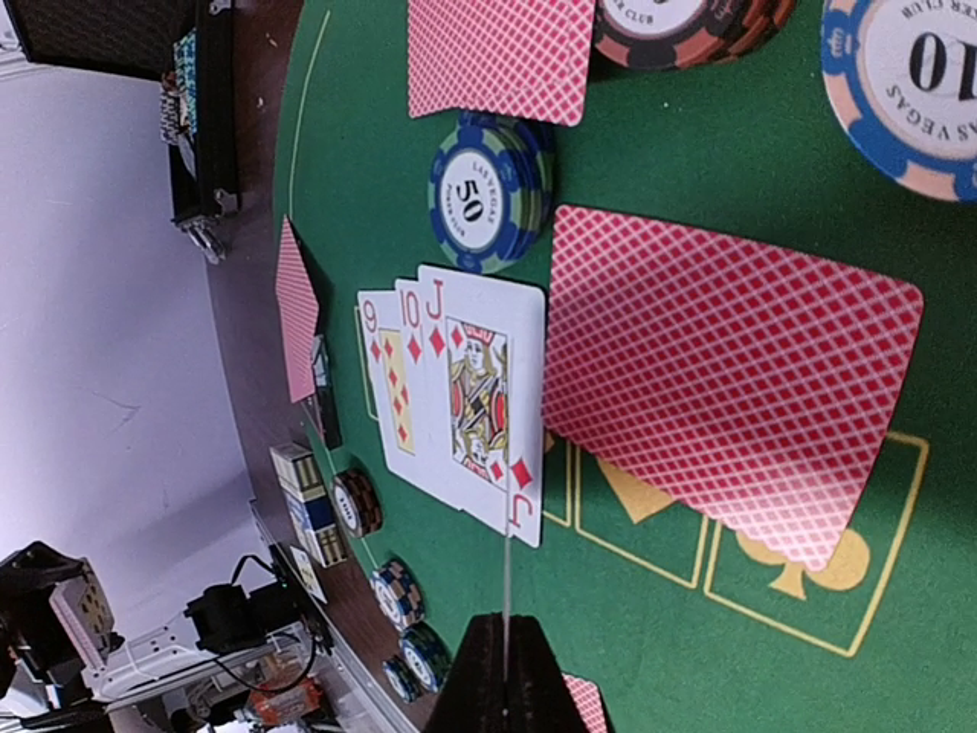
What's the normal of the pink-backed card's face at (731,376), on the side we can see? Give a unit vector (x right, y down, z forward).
x=-0.78, y=0.24, z=-0.58
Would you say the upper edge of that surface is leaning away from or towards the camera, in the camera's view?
Towards
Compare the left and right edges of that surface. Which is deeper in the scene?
Left
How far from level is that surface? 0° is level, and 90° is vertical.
0°
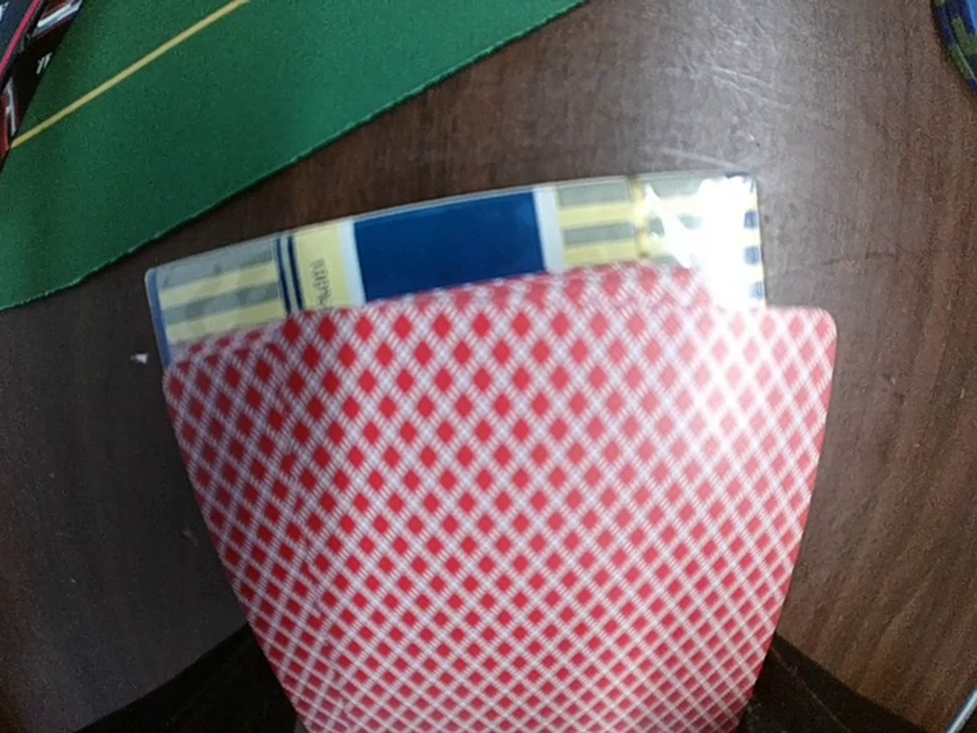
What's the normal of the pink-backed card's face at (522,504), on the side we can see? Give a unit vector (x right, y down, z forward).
x=0.02, y=0.21, z=-0.98
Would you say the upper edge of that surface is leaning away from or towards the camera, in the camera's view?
Towards
